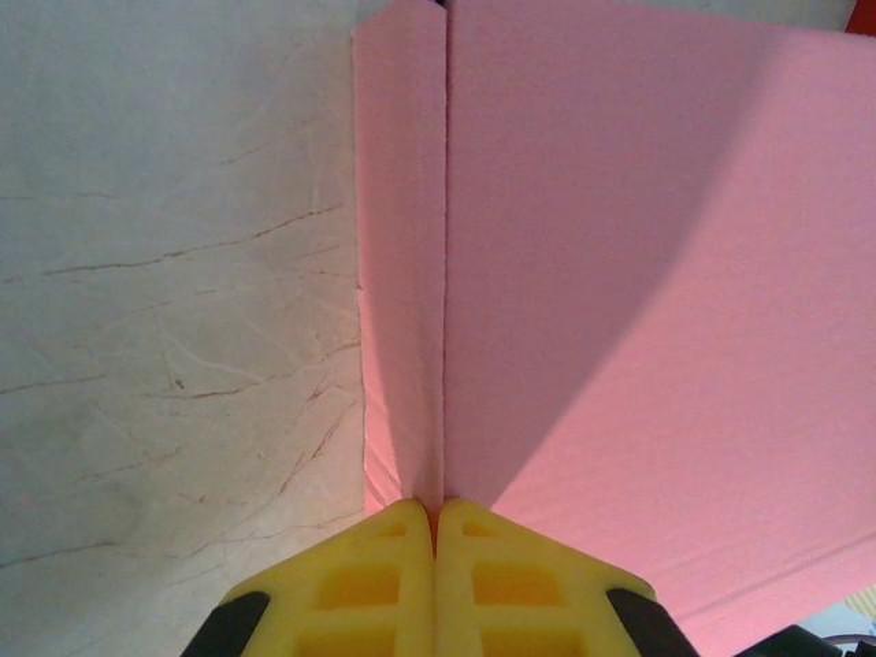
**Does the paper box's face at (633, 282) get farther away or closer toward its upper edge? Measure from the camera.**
closer

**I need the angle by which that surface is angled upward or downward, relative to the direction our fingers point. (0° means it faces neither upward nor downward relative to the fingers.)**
5° up

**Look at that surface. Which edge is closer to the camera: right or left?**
left

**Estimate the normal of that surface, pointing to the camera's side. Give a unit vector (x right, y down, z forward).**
x=0.45, y=0.32, z=-0.83

